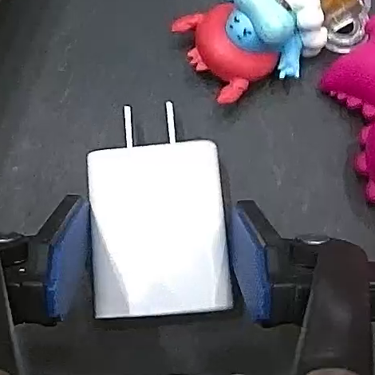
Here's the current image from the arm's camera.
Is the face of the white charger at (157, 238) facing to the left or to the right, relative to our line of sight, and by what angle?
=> Left by 2°.
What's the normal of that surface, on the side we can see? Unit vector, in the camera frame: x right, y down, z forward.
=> [0.01, -0.12, -0.99]
